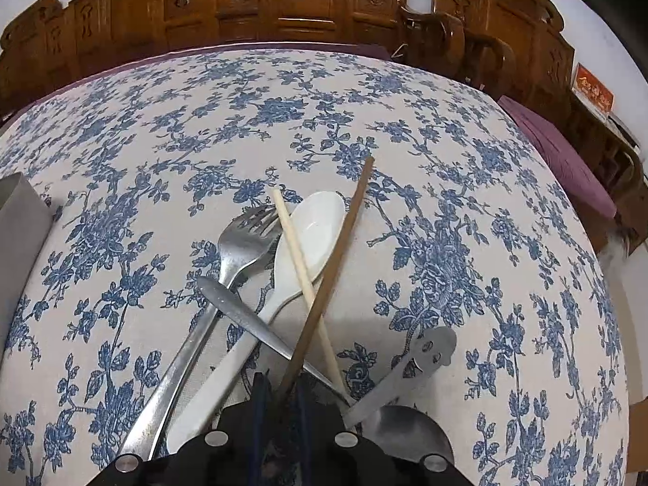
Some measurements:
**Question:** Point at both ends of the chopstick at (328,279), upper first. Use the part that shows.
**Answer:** (372,156) and (280,401)

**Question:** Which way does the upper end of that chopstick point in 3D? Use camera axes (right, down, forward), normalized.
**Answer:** [0.30, -0.72, 0.63]

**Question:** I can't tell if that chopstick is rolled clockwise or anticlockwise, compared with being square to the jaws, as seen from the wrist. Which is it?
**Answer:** Clockwise

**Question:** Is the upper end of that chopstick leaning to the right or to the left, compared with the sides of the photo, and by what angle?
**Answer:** 21 degrees to the right

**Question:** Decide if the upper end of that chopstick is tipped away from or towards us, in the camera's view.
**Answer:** Away from us

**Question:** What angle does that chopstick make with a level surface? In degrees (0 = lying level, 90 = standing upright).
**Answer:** 1 degree

